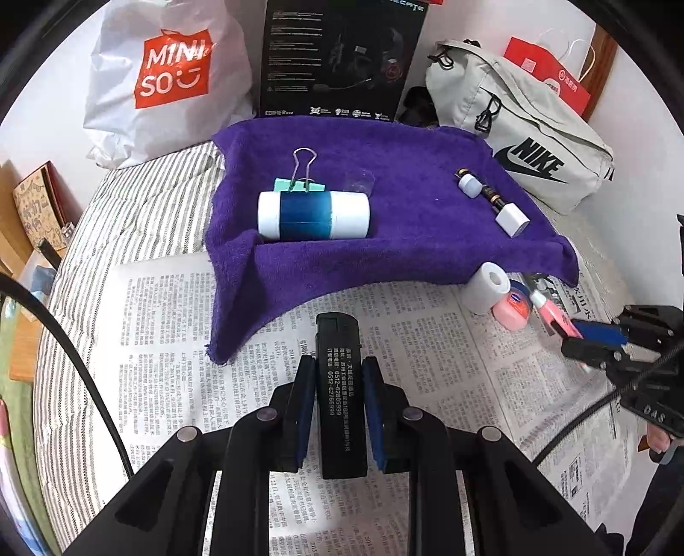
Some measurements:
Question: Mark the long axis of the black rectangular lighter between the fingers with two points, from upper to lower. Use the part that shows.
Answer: x=335, y=312 and x=347, y=478

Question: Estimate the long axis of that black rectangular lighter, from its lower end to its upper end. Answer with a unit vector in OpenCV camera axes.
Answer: [-0.07, -0.85, 0.52]

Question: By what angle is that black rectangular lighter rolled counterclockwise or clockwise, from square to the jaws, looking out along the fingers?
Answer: 5 degrees counterclockwise

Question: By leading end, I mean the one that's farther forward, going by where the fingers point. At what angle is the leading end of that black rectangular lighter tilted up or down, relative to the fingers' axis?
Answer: 47 degrees up

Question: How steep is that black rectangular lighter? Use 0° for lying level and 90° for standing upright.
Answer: 4 degrees

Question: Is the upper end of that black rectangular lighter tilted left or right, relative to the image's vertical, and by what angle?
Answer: 4 degrees left

